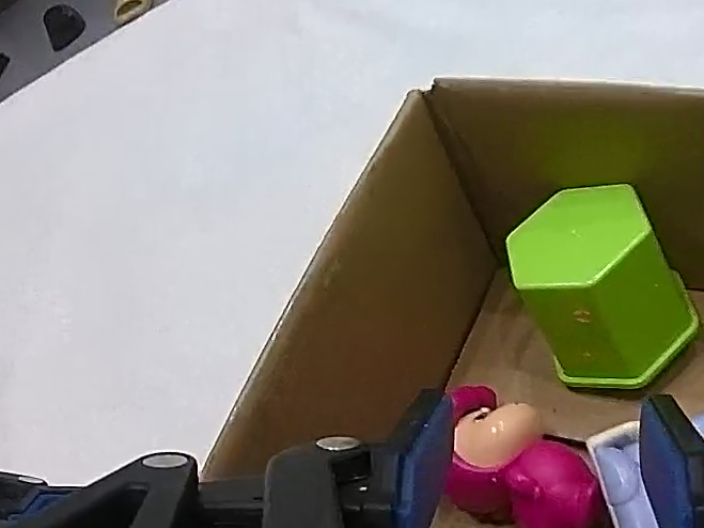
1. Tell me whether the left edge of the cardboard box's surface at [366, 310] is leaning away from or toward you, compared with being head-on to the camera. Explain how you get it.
Normal (right, down, forward): x=0.80, y=0.07, z=-0.60
Result: toward me
